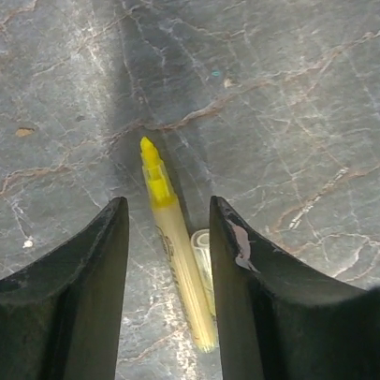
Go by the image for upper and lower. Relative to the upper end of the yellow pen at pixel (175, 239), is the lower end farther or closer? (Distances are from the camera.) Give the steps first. Ends: lower (208, 351); upper (144, 137)
Axis, upper to lower (right, down, forward): [0.23, 0.86, 0.46]
Result: Farther
